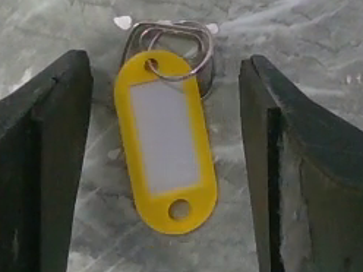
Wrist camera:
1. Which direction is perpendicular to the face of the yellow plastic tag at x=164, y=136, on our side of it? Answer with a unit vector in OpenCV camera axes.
x=0.17, y=0.13, z=-0.98
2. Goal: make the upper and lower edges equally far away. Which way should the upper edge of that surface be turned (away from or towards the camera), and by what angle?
turn it 8° away from the camera
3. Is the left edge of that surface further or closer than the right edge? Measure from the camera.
closer
